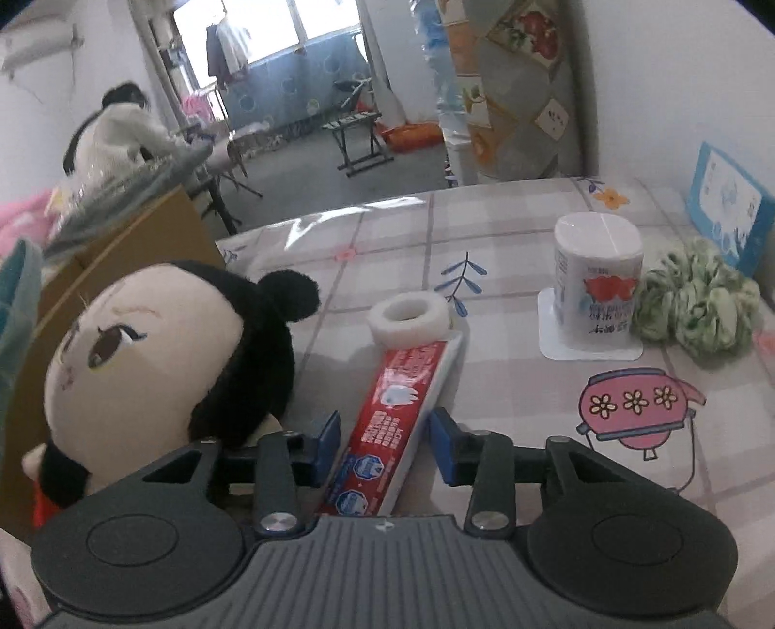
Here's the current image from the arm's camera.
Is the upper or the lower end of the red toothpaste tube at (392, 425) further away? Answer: Upper.
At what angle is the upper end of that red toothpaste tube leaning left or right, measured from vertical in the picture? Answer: 23° right.
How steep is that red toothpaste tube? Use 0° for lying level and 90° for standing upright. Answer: 5°.
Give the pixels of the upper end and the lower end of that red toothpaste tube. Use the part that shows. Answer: (435, 322) and (347, 526)
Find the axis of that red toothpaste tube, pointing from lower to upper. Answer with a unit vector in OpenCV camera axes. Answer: (0.36, -0.65, 0.67)
